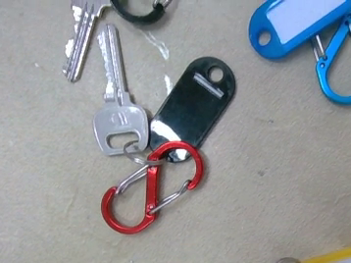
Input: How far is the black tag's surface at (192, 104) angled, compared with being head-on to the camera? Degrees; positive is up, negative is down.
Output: 10
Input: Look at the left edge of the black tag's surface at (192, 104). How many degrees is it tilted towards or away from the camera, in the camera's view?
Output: 11° away
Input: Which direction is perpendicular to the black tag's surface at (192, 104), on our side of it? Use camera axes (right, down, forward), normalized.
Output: (-0.23, -0.10, -0.97)
